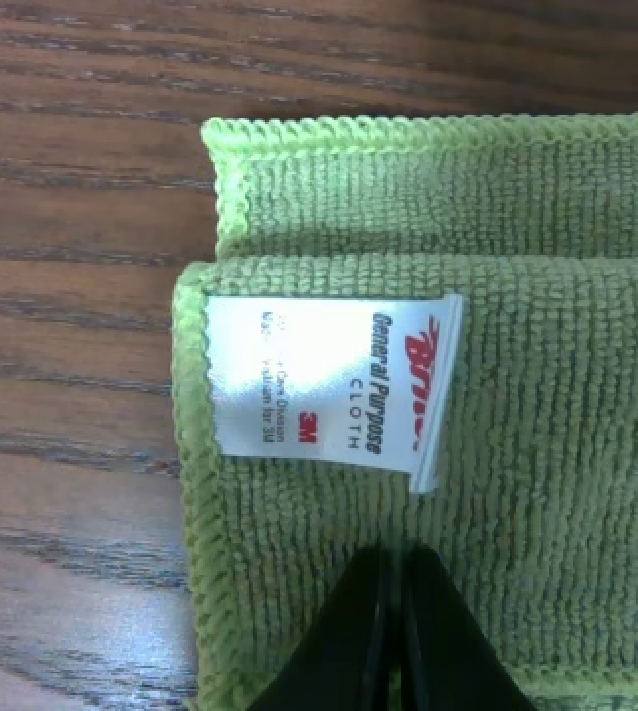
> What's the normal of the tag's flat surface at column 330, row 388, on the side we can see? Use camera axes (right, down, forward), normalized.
x=-0.20, y=0.20, z=-0.96
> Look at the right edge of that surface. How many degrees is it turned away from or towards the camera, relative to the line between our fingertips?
5° towards the camera
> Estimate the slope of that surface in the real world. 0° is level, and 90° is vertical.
15°
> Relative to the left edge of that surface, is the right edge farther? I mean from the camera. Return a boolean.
false
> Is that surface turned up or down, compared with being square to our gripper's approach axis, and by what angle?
14° up
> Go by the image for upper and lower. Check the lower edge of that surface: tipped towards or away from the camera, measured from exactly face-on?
away from the camera
